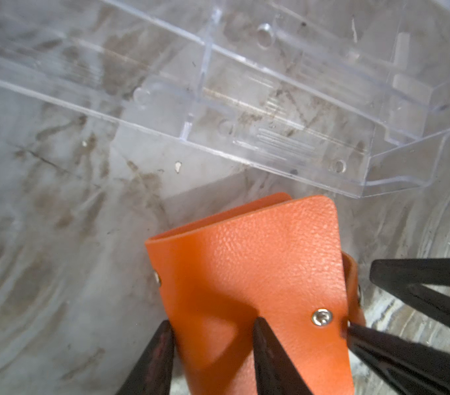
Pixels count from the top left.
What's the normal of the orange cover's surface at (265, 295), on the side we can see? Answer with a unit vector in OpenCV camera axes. x=0.20, y=0.12, z=-0.97
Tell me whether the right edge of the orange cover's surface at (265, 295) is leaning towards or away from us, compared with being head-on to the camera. Away
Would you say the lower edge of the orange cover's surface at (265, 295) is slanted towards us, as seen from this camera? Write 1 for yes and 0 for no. 0
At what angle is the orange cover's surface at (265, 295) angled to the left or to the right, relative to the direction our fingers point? 8 deg right
